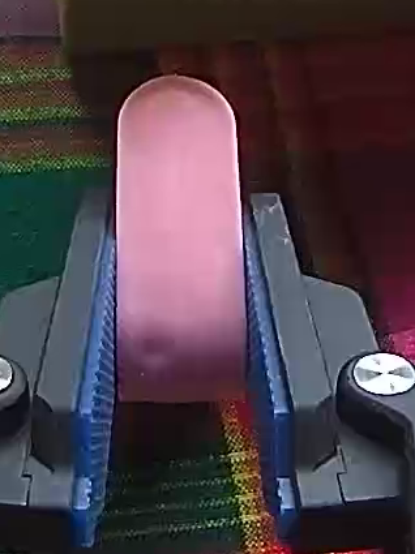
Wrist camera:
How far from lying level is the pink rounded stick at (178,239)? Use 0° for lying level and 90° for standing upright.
6 deg
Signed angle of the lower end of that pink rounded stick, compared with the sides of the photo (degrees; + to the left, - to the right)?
-1
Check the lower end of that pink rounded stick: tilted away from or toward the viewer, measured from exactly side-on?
toward
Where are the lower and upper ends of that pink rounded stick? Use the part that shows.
(181,402) and (174,76)
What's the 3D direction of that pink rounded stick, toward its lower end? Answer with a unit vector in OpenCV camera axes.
(0.03, 0.97, -0.23)
